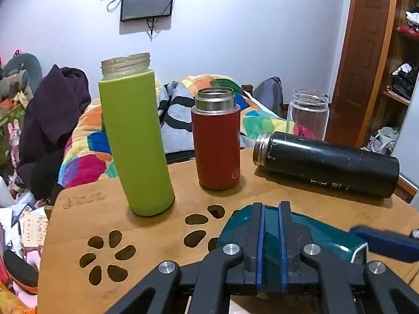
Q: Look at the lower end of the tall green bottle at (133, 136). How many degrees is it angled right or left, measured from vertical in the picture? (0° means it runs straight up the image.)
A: 12 degrees right
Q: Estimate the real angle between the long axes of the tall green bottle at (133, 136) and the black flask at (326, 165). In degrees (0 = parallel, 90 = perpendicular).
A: 87 degrees
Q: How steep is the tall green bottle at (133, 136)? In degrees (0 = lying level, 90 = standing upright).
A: 89 degrees
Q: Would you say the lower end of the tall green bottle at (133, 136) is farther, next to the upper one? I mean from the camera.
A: yes
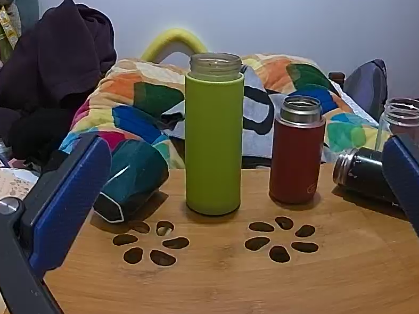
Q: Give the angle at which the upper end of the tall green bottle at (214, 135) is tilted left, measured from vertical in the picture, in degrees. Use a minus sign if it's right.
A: -2
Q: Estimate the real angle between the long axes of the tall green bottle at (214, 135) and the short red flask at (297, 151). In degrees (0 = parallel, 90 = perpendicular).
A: 3 degrees
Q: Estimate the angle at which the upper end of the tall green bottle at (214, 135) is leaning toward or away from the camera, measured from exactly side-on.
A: 25 degrees toward the camera
